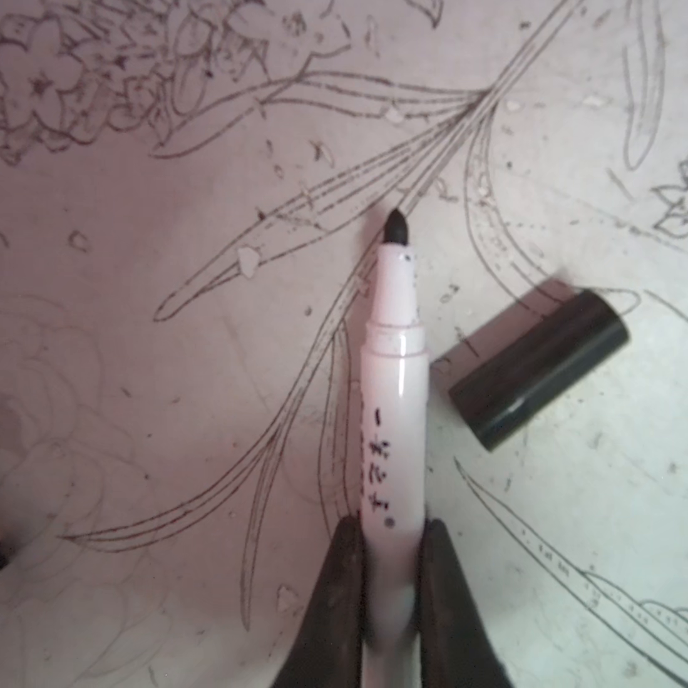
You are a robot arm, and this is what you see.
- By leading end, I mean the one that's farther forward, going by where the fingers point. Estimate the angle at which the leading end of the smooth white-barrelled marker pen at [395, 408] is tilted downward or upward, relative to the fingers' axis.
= Up by 65 degrees
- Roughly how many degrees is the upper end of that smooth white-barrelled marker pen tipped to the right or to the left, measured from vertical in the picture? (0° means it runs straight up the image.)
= Right by 1 degree
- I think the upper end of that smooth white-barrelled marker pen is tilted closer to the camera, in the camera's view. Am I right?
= Yes
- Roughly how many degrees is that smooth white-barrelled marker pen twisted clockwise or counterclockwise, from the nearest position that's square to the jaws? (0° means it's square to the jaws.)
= CW by 1 degree
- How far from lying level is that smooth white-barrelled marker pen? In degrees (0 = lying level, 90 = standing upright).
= 5 degrees
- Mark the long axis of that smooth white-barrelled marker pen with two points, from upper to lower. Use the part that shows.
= [396, 210] and [392, 653]
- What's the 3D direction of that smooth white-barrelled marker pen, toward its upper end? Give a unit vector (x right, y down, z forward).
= x=0.00, y=-0.99, z=-0.12
